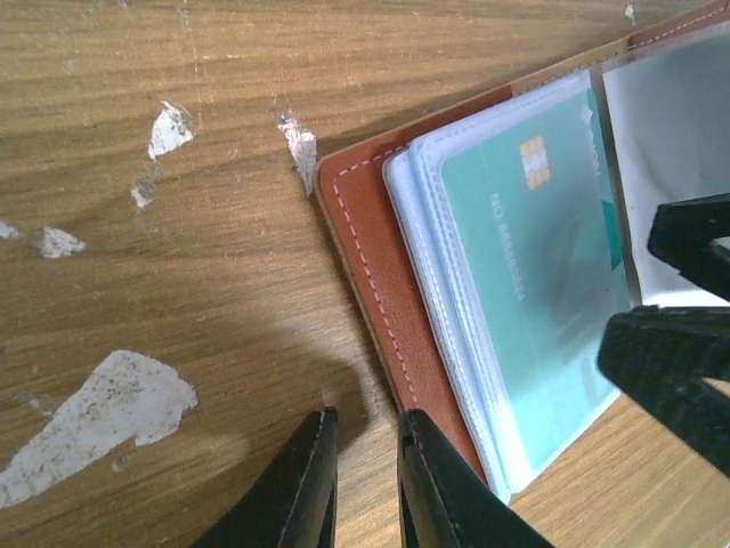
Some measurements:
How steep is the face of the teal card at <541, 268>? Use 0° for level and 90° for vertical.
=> 3 deg
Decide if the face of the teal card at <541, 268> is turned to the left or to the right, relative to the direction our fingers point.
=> right
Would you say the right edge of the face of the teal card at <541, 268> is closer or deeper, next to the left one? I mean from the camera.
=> deeper
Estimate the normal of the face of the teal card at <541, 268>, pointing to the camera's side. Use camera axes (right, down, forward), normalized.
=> (0.53, 0.08, -0.84)
